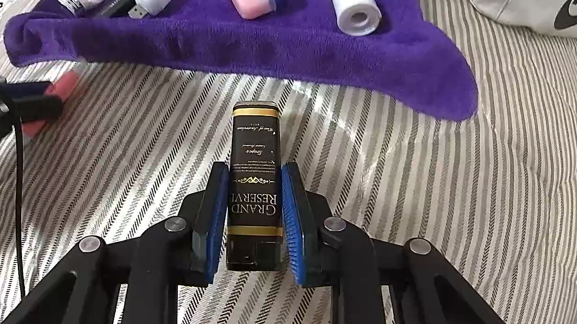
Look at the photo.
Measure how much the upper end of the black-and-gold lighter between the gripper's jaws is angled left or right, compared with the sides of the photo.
2° right.
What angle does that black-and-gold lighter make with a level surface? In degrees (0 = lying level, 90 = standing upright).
1°.
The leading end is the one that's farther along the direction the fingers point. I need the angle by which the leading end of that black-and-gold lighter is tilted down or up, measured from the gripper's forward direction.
43° up.
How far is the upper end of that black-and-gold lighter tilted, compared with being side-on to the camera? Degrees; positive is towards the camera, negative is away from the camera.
-16
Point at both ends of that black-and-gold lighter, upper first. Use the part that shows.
(x=256, y=101) and (x=252, y=271)
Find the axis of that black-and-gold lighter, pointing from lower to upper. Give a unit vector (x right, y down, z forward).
(-0.03, -0.94, 0.33)
